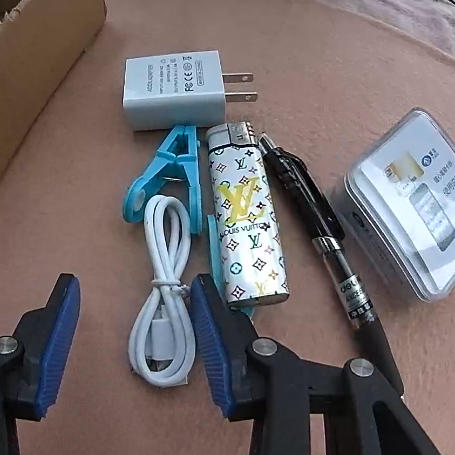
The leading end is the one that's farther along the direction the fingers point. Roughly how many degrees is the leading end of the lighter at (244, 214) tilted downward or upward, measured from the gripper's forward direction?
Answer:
41° up.
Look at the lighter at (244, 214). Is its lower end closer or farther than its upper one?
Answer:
Closer.
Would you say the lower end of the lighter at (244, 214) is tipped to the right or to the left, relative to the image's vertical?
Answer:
Right.
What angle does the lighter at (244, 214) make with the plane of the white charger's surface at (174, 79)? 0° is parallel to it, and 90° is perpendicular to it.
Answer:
11°.
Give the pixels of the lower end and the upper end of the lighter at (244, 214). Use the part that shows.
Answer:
(257, 306) and (226, 123)
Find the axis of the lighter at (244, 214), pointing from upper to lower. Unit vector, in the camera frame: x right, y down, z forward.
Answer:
(0.12, 0.88, -0.47)
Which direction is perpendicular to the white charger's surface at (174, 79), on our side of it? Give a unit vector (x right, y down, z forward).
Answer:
(0.05, -0.29, -0.96)
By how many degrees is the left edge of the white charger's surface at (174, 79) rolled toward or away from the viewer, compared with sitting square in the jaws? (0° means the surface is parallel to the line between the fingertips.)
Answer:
13° away.
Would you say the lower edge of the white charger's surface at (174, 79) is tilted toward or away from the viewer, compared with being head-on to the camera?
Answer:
Toward.
